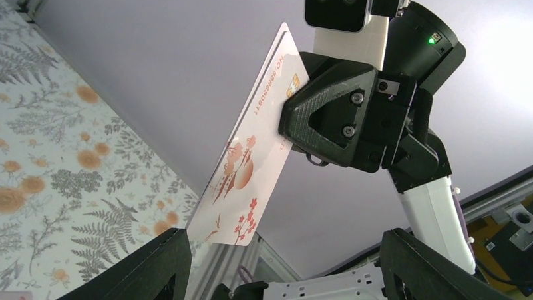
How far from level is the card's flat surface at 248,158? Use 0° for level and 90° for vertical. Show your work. Normal (right, down, forward): [0.84, 0.30, -0.44]
Up: [0.74, -0.55, -0.40]
Result: 51°
